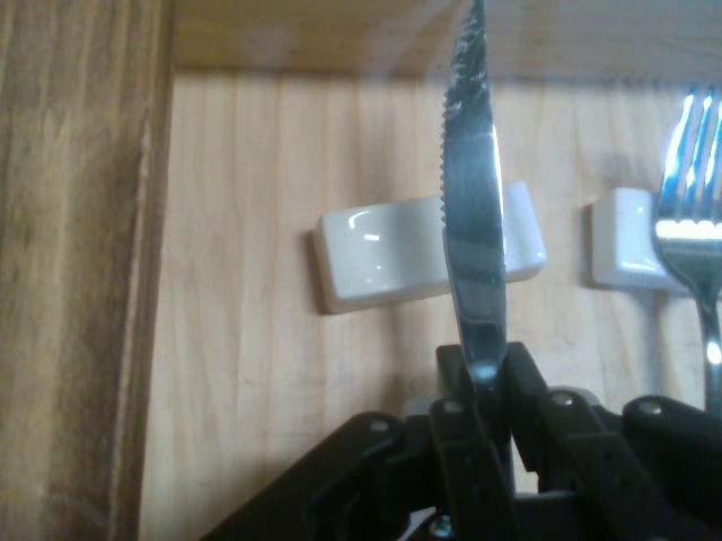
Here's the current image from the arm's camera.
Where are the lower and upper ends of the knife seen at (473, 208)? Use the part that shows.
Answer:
(484, 403) and (463, 1)
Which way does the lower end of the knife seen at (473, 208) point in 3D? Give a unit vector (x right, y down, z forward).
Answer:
(0.08, 0.98, 0.17)
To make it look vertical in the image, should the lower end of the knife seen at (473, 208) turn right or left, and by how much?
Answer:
Turn it left by 3 degrees
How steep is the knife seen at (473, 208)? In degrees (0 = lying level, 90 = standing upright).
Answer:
28 degrees
